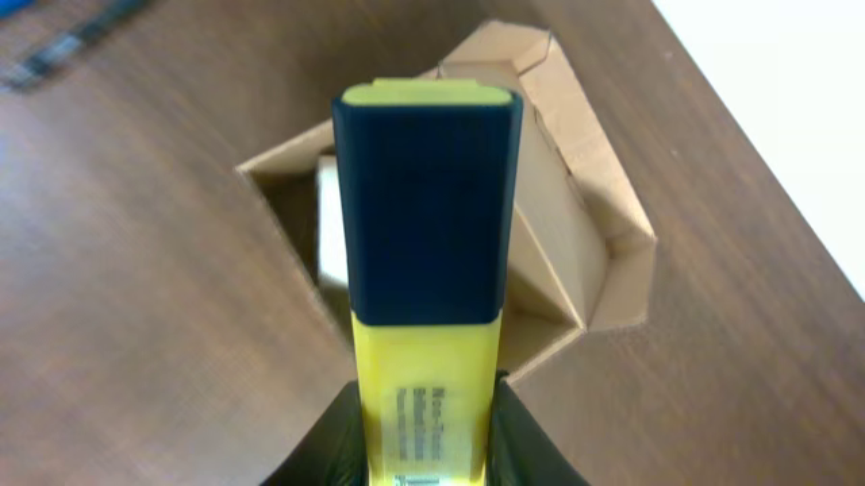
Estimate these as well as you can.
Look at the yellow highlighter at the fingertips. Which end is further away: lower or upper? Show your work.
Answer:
Ends: lower (427, 485); upper (428, 80)
Axis, upper to lower (right, down, forward): [-0.01, 0.91, 0.40]
Result: Lower
